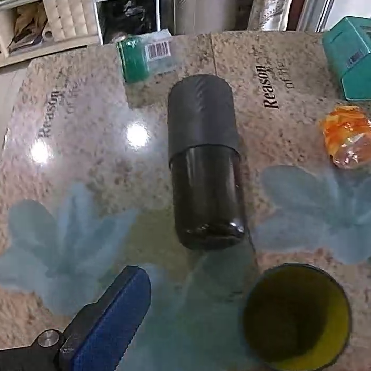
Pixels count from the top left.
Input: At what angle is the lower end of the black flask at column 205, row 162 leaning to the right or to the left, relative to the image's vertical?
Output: right by 5 degrees
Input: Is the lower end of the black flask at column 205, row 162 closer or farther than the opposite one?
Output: closer
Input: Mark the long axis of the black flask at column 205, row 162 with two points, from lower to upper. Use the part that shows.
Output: column 214, row 250 and column 199, row 74
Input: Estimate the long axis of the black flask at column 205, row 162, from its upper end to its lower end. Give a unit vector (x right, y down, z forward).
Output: x=0.07, y=0.93, z=-0.35
